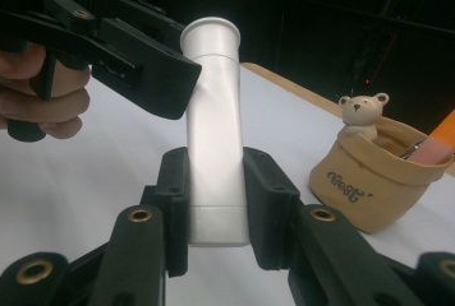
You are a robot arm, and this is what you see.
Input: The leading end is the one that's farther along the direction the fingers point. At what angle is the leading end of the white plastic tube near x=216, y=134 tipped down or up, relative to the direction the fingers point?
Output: up by 49°
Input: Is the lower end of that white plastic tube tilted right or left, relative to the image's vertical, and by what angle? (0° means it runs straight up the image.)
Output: left by 1°
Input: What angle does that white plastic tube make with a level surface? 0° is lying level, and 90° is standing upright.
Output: 31°
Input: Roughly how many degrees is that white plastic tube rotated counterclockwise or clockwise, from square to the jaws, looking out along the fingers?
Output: clockwise by 4°
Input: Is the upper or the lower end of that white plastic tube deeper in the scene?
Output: the upper end
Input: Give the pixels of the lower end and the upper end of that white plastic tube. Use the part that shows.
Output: x=215, y=245 and x=218, y=17
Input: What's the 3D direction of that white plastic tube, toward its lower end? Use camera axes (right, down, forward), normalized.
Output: (0.00, 0.92, -0.40)
